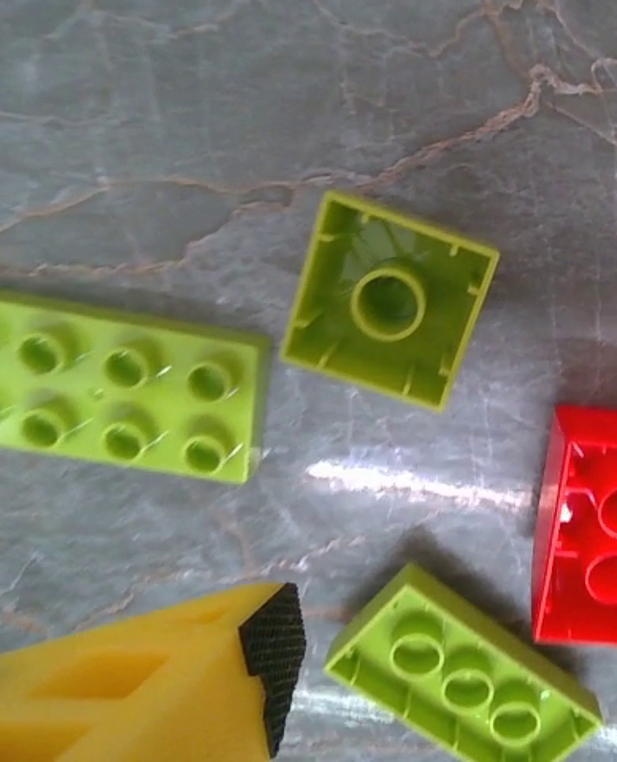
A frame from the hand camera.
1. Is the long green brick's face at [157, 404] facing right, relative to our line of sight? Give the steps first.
Normal (right, down, forward): x=-0.23, y=0.28, z=-0.93
Result: no
